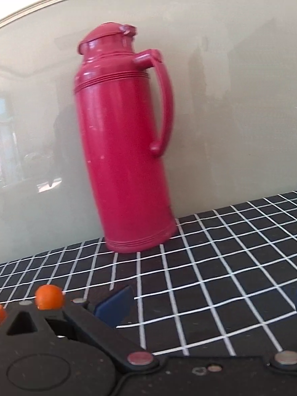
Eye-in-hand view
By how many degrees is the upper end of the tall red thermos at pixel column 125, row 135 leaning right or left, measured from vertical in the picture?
8° left.
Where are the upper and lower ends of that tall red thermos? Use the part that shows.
column 116, row 21 and column 146, row 250
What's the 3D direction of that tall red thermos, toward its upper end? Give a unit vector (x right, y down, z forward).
[-0.18, -0.96, -0.21]
